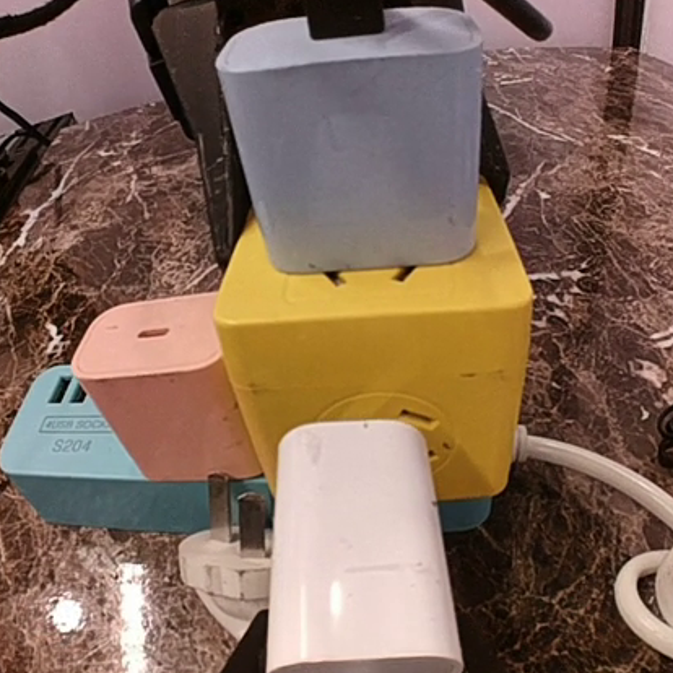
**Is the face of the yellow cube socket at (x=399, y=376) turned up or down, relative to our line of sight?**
down

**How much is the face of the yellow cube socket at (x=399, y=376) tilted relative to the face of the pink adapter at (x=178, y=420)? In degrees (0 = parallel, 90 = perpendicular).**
2 degrees

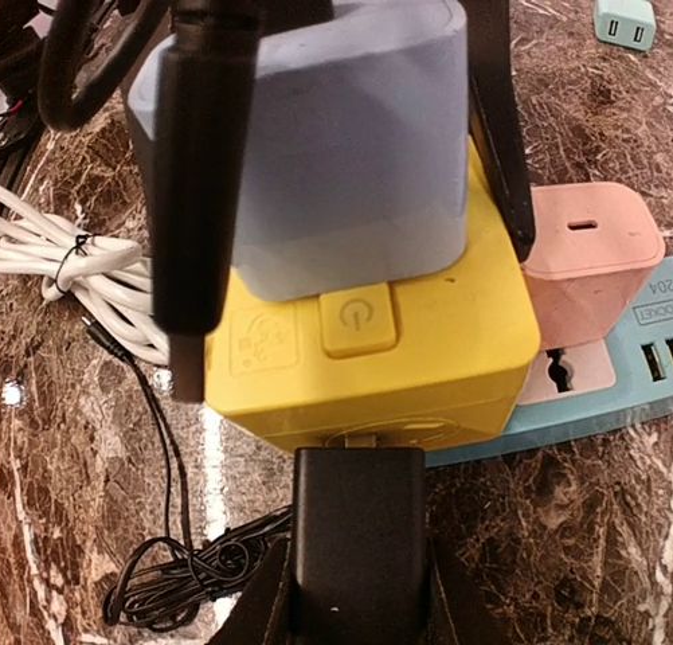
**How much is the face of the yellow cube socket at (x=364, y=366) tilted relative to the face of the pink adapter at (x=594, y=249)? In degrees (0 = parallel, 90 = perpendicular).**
5 degrees

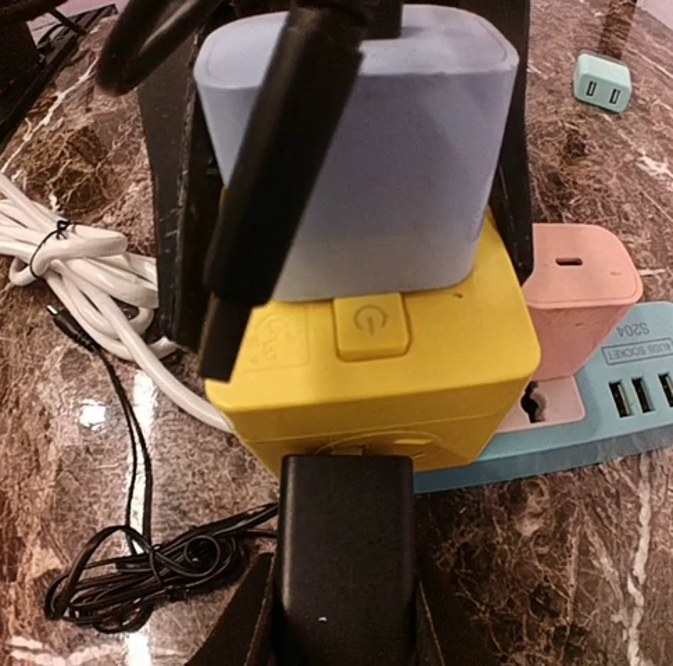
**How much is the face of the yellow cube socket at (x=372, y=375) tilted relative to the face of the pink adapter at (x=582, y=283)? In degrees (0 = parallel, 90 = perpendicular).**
5 degrees

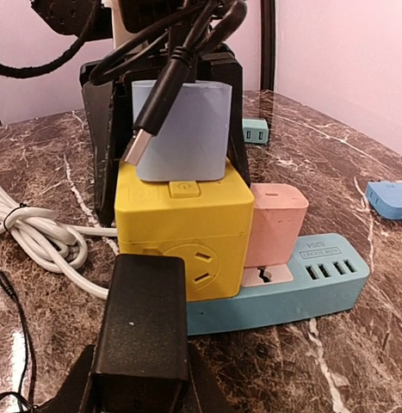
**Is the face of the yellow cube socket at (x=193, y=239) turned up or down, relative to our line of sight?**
down

